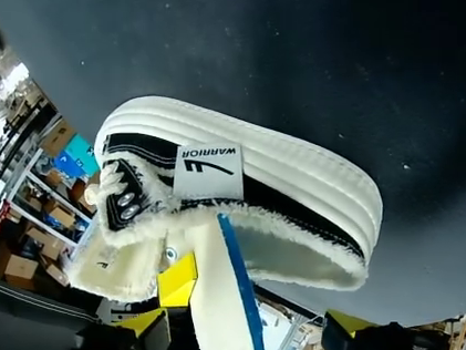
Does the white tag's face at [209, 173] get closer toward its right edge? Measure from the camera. Yep
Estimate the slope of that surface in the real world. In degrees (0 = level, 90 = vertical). 78°
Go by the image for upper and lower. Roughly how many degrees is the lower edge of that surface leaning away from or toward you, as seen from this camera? 23° toward
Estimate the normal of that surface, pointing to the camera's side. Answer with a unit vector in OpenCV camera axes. [-0.18, -0.37, -0.91]
